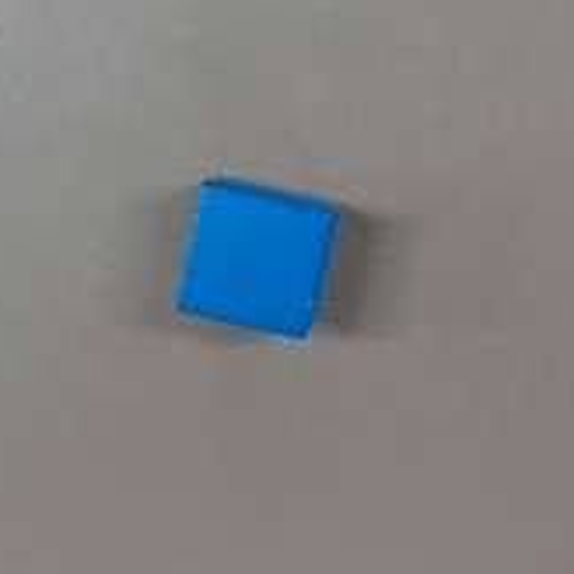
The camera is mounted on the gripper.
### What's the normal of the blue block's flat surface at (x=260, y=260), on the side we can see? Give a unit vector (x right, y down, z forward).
[-0.14, 0.11, -0.98]

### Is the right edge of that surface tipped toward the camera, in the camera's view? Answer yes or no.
yes

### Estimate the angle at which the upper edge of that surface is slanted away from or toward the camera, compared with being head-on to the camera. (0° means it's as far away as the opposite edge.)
5° toward

